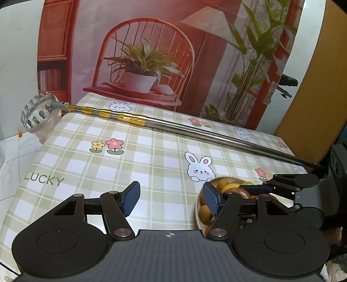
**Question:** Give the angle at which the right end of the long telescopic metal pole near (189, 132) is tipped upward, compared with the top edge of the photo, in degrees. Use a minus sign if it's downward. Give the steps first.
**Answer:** Ends: right (325, 170); left (49, 103)
Result: -14

